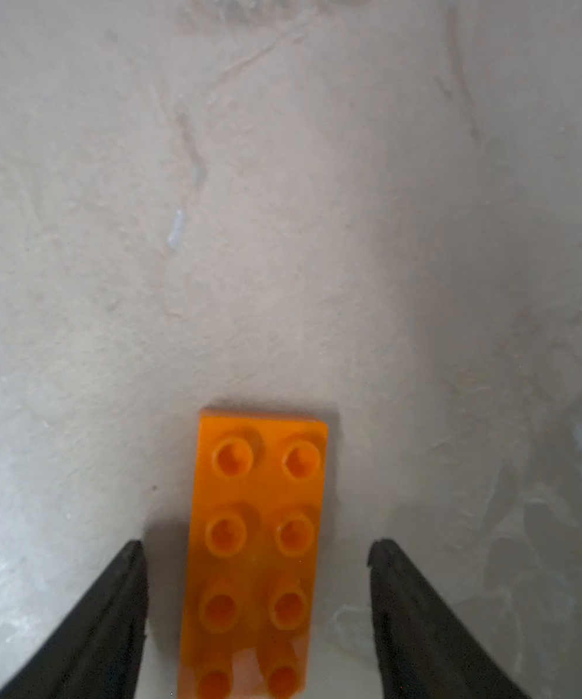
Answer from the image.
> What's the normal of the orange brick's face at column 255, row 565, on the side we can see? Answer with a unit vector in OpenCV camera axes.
x=0.20, y=-0.05, z=-0.98
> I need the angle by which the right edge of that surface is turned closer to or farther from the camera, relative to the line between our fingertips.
7° farther
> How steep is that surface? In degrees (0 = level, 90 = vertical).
6°
